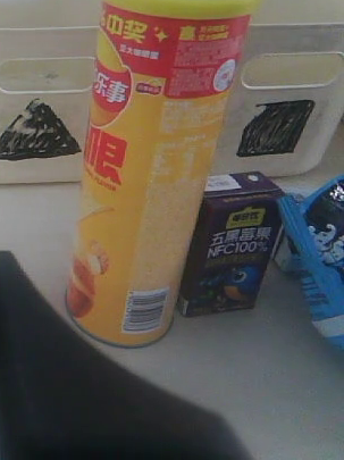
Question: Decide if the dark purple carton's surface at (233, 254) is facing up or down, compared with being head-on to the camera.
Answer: down

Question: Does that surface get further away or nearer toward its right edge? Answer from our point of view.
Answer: further away

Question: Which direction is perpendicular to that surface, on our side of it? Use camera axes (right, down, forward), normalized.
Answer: (0.42, 0.63, -0.65)

